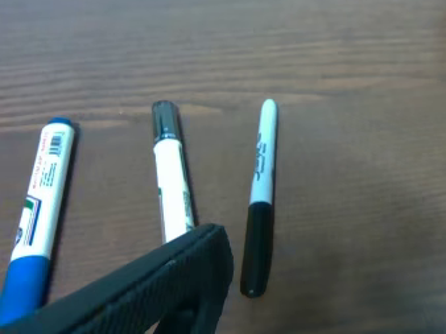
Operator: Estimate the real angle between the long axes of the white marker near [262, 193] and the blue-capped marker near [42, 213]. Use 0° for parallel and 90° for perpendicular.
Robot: 13 deg.
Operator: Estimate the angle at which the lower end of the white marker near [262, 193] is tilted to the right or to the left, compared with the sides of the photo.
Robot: 4 deg to the left.
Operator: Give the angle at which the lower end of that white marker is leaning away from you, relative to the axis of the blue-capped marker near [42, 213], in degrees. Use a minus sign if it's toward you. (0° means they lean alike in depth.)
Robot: 4
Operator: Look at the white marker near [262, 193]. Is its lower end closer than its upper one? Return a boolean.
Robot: True
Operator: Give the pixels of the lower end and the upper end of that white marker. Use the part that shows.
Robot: [255, 296] and [269, 99]
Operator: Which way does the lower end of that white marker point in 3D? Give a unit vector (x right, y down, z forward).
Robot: x=-0.09, y=0.83, z=-0.55
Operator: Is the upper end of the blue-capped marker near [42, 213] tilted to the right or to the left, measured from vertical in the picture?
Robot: To the right.
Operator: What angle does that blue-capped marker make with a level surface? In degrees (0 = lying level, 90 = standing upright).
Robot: 2 deg.
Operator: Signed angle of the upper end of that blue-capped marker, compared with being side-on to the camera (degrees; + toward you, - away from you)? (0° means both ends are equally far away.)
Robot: -36
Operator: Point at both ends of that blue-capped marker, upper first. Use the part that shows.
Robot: [60, 117] and [20, 321]
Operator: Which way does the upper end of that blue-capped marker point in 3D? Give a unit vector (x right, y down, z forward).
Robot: x=-0.12, y=-0.77, z=0.62
